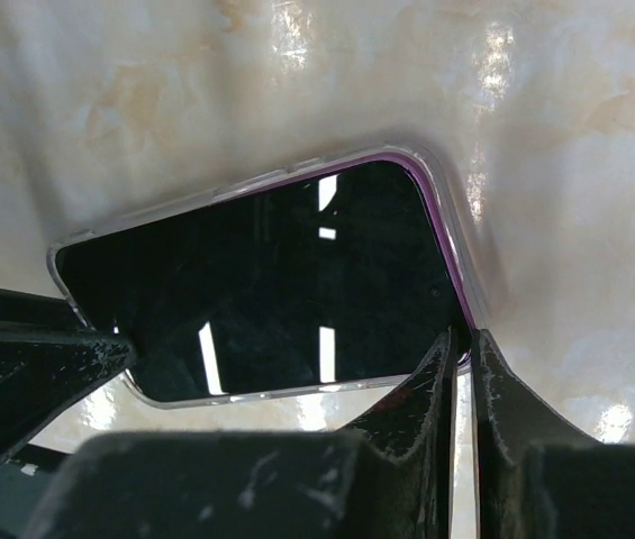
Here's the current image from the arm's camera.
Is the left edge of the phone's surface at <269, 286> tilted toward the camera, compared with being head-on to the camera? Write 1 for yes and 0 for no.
0
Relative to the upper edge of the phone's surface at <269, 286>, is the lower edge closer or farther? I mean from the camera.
farther
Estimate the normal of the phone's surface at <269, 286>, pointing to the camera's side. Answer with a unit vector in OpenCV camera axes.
x=-0.46, y=0.37, z=-0.81
